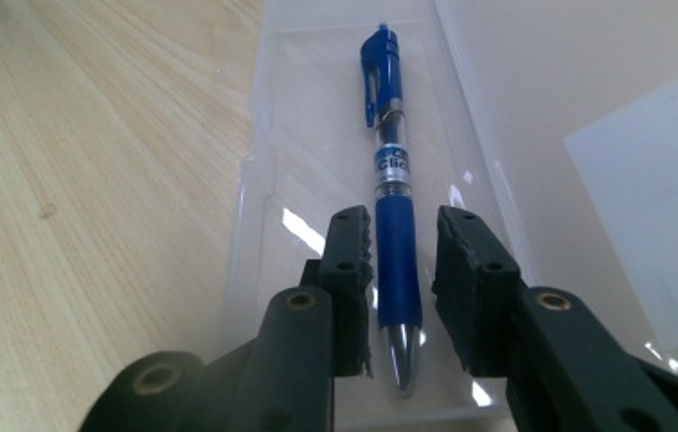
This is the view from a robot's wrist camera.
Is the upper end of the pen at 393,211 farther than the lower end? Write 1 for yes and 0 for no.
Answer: 1
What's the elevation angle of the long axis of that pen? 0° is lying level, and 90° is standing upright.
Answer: 0 deg
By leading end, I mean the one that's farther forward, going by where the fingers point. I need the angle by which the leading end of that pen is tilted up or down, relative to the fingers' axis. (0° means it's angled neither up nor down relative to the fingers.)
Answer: 40 deg up
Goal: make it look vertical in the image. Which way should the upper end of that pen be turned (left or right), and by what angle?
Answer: Turn it 4 deg right
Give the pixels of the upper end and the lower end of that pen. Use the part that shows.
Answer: 379,24 and 406,397
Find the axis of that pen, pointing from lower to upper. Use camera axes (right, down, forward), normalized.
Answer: (0.01, -0.84, 0.54)
